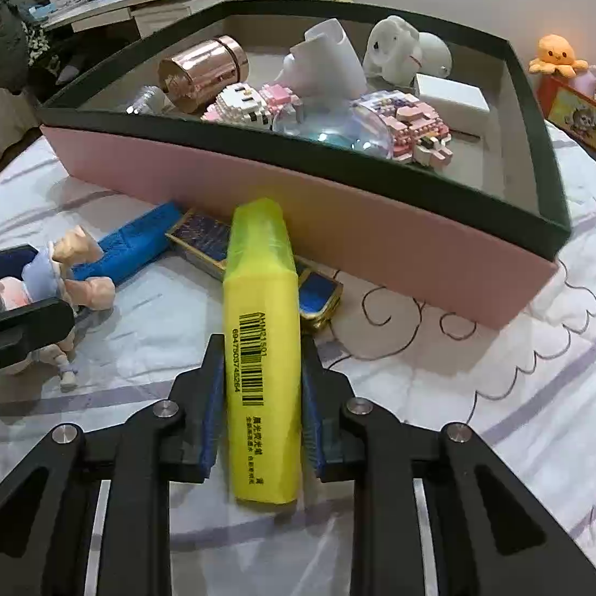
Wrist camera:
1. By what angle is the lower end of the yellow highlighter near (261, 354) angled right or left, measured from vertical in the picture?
0°.
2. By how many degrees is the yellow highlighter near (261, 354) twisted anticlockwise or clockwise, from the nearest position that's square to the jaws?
0°.
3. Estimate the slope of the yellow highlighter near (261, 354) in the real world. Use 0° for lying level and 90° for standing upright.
15°.
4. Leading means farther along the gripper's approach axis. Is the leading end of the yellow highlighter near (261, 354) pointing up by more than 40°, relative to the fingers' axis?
Yep.
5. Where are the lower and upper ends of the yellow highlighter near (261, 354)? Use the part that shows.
(261, 509) and (261, 197)
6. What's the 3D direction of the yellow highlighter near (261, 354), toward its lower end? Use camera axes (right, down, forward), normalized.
x=0.03, y=0.97, z=-0.23
